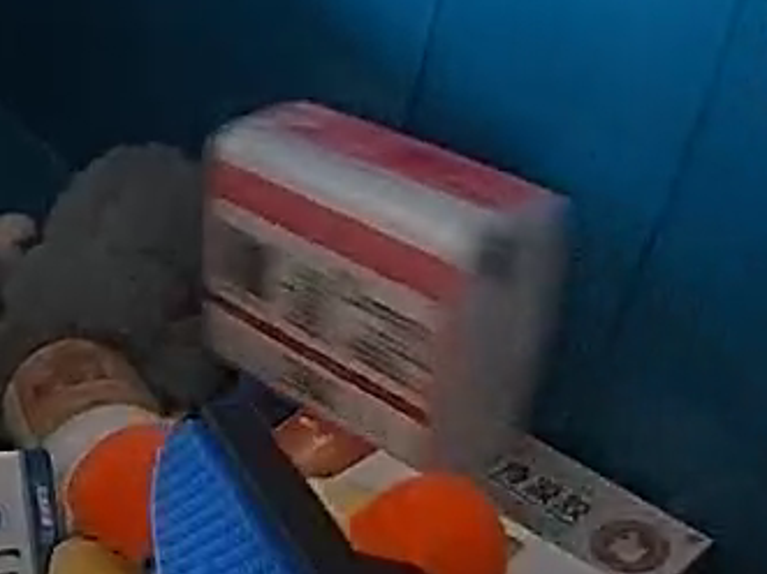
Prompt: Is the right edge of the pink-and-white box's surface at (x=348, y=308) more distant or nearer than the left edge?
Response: nearer

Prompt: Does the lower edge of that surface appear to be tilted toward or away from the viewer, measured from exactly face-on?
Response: away

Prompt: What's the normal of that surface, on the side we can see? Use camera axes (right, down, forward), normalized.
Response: (-0.65, 0.37, -0.67)

